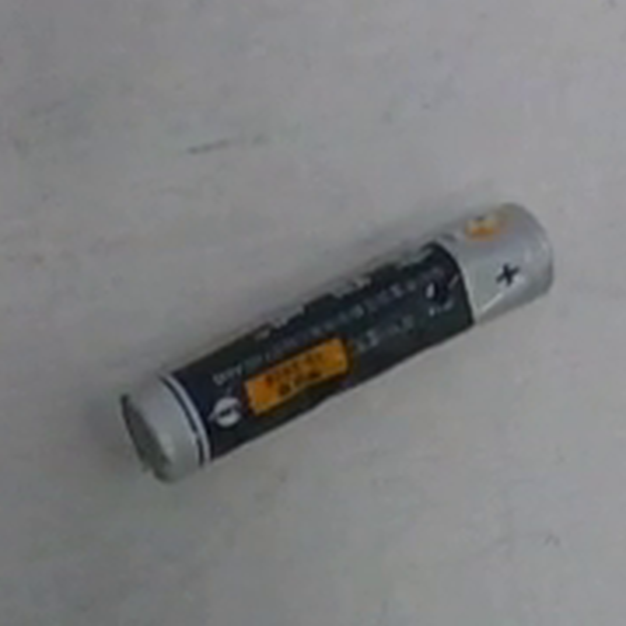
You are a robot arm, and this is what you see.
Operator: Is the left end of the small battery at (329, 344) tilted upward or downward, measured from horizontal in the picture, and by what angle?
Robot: Down by 28°
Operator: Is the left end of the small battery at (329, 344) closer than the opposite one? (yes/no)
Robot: Yes
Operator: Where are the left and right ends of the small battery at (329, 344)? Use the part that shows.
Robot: (134, 446) and (545, 231)
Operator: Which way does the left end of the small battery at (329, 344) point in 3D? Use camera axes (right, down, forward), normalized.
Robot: x=-0.84, y=0.42, z=-0.35
